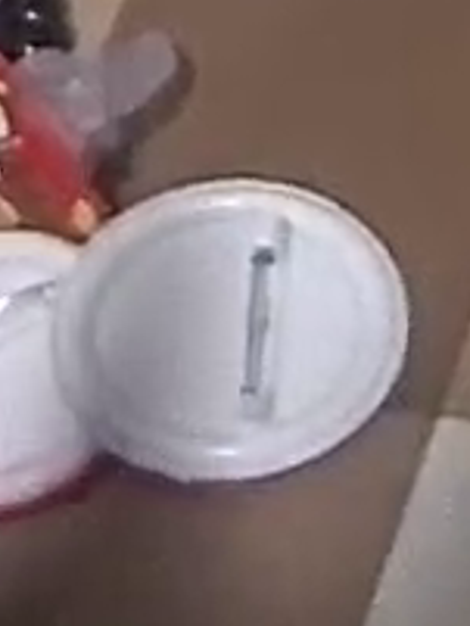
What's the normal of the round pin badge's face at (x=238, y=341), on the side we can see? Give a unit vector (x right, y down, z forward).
(-0.22, -0.45, -0.87)
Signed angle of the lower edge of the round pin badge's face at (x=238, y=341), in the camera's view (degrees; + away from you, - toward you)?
-26
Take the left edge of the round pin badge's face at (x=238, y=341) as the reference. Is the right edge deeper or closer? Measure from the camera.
Closer
